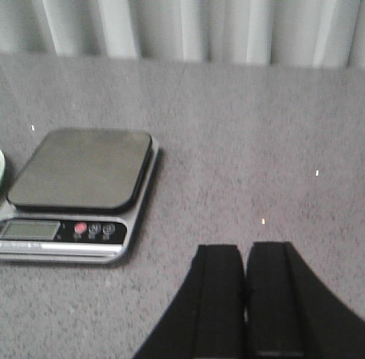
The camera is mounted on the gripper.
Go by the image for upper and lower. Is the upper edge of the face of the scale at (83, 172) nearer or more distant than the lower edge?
more distant
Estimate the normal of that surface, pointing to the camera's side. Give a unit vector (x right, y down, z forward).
x=-0.07, y=-0.73, z=-0.68
